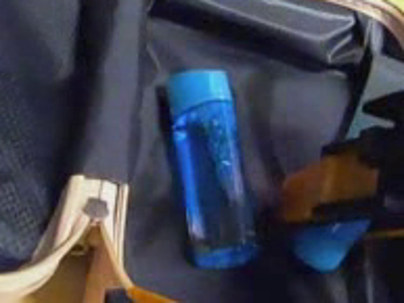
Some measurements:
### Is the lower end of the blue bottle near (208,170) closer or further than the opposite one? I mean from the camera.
Closer

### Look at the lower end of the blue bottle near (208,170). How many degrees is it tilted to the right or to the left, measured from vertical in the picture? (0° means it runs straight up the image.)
8° right

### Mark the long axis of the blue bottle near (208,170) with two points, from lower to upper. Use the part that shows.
(220,270) and (192,69)

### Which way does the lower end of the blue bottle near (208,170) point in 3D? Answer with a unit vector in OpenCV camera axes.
(0.12, 0.86, -0.50)

